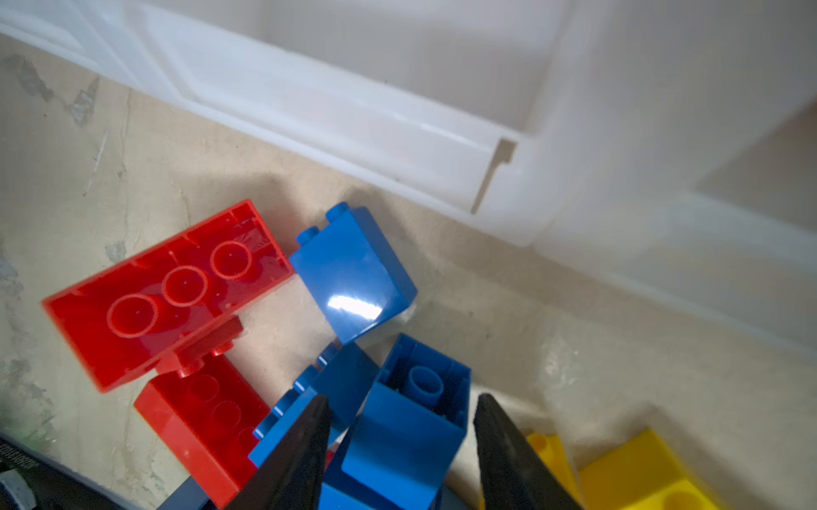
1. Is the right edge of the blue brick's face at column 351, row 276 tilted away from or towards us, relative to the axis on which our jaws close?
towards
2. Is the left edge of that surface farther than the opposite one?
yes
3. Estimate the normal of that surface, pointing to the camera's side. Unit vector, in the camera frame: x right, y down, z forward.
(-0.26, 0.21, -0.94)
